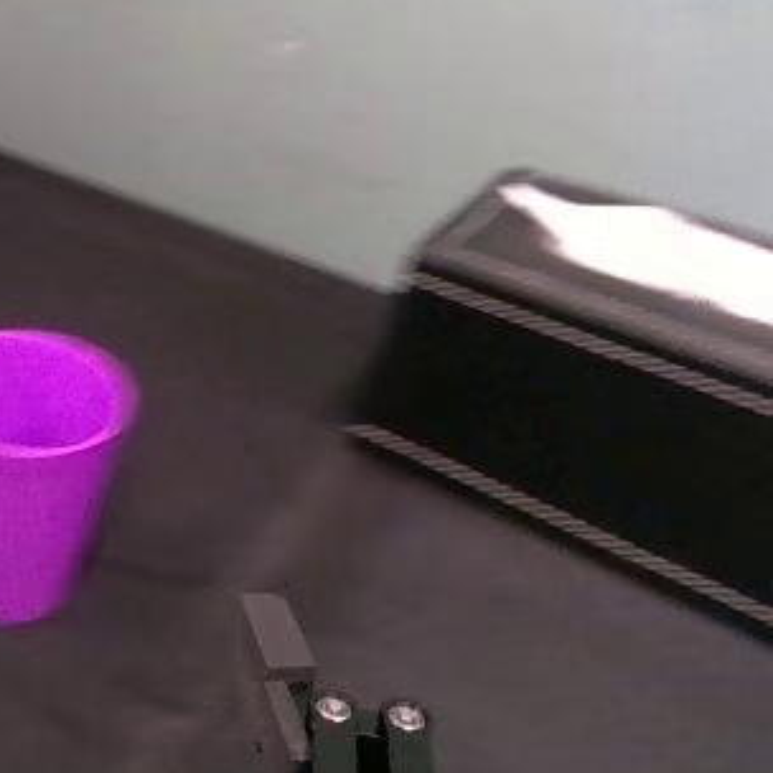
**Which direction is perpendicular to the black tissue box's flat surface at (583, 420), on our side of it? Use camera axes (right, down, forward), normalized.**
(-0.37, 0.42, -0.83)

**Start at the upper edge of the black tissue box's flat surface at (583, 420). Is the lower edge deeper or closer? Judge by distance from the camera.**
Deeper

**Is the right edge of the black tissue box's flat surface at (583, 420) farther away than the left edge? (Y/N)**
N

